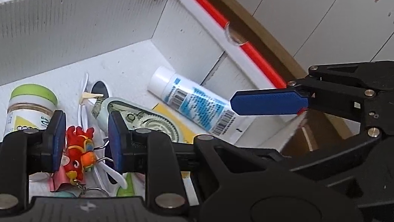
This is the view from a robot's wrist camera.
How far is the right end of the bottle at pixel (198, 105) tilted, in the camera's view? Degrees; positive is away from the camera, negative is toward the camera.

7

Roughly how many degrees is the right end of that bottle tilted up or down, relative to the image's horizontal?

down by 34°

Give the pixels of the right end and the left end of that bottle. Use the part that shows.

(243, 136) and (153, 75)

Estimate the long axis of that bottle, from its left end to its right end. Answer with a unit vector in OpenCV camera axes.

[0.82, 0.56, 0.13]

